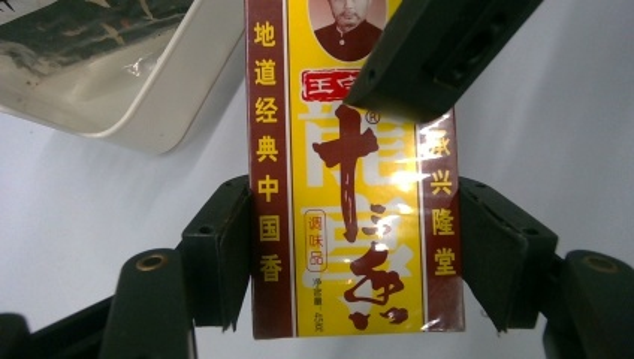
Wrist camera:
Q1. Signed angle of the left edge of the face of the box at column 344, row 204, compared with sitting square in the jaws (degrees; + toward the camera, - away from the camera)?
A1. -2

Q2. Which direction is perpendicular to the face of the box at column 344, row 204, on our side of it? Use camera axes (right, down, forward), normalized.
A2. (-0.04, -0.02, -1.00)

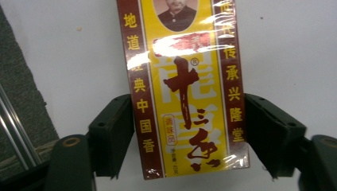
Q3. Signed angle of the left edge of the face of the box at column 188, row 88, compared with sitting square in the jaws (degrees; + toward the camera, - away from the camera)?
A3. -1

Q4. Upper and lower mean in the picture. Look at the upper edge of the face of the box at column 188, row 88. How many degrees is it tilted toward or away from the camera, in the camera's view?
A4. 3 degrees toward the camera

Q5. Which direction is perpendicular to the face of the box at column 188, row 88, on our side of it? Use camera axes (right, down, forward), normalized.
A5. (-0.02, 0.09, -1.00)

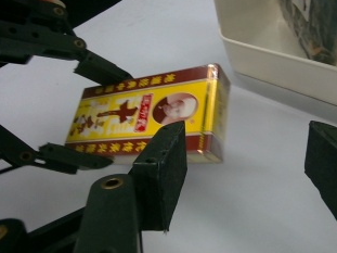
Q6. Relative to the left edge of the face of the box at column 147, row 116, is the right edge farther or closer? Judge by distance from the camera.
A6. closer

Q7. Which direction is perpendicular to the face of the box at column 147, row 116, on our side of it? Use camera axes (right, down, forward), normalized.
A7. (-0.55, -0.38, -0.74)

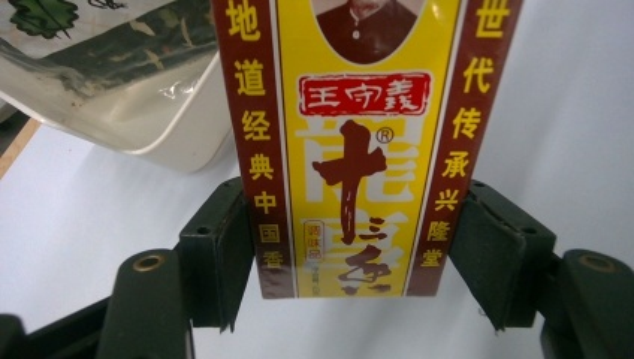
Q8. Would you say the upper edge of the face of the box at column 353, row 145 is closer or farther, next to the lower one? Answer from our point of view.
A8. closer

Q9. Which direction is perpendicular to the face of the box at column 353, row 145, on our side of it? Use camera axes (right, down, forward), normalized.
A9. (-0.02, 0.52, -0.86)

